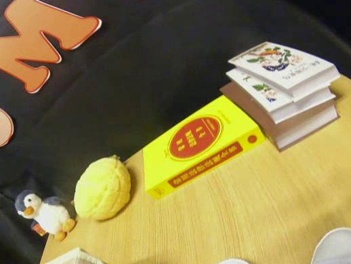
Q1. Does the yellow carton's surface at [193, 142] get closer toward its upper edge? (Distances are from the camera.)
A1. No.

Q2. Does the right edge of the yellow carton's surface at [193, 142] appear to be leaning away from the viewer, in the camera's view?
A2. No.

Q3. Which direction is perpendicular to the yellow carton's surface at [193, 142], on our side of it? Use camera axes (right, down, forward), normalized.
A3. x=-0.59, y=-0.67, z=-0.44

